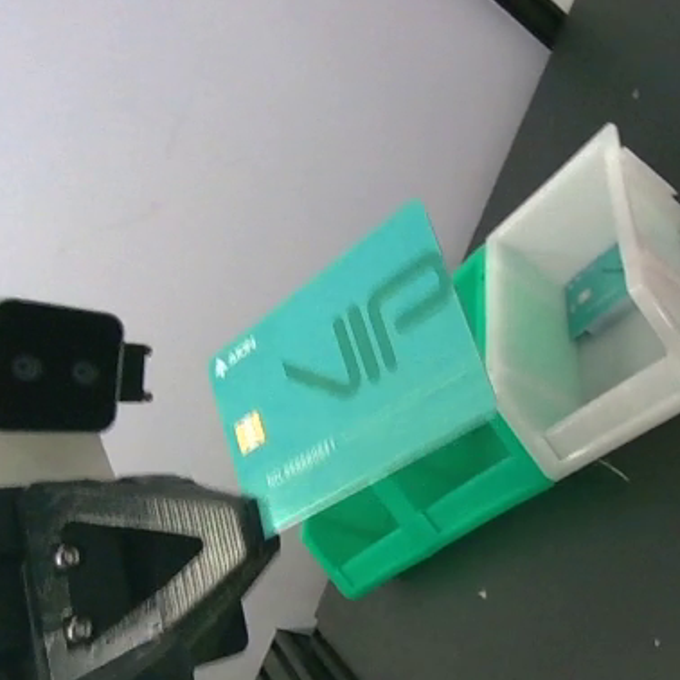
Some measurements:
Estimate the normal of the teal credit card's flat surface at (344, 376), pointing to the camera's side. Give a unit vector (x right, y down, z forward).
x=-0.70, y=-0.12, z=-0.70

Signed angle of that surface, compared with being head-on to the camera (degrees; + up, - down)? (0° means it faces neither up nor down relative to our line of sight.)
7

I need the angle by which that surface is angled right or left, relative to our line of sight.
left by 45°

